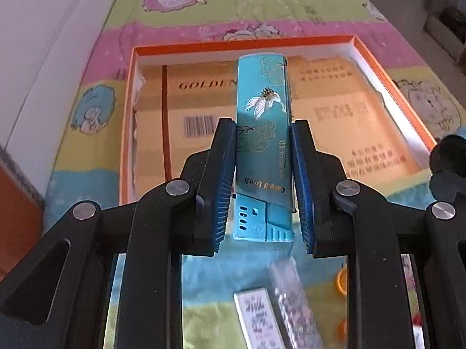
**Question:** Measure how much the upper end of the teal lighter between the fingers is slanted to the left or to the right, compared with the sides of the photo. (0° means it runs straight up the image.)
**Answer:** 2 degrees to the left

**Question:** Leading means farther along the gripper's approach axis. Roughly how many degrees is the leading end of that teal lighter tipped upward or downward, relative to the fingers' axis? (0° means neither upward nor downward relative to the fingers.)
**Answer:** 40 degrees upward

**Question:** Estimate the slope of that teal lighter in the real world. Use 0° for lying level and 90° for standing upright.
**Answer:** 20 degrees

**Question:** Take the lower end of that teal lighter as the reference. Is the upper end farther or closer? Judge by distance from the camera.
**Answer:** farther

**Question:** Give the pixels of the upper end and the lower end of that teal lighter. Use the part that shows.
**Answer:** (260,53) and (267,241)

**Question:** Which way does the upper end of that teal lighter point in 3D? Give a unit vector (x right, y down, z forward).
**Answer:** (0.00, -0.98, 0.20)

